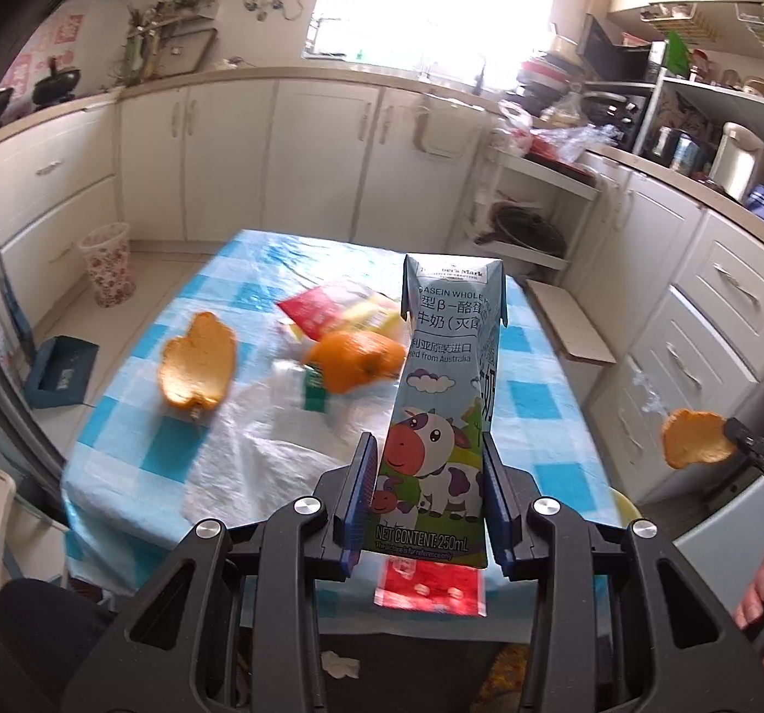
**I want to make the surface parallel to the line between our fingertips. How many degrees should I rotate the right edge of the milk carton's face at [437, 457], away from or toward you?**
turn it away from me by 7°

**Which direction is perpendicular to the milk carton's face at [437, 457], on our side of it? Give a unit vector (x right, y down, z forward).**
[-0.22, -0.40, -0.89]

